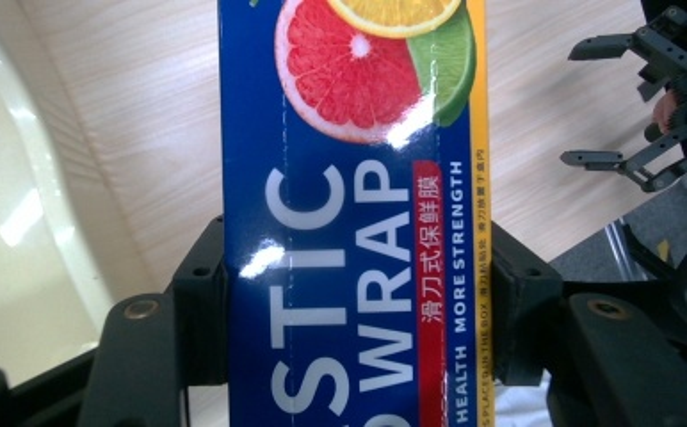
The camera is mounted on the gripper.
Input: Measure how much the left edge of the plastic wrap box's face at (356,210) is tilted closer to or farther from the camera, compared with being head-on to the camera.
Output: Closer by 8 degrees
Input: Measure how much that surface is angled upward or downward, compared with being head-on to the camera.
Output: Up by 1 degree
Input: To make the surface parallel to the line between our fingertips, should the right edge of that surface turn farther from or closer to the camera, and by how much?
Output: Turn it closer to the camera by 1 degree
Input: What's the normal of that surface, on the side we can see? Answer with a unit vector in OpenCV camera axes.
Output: x=0.10, y=-0.01, z=-0.99
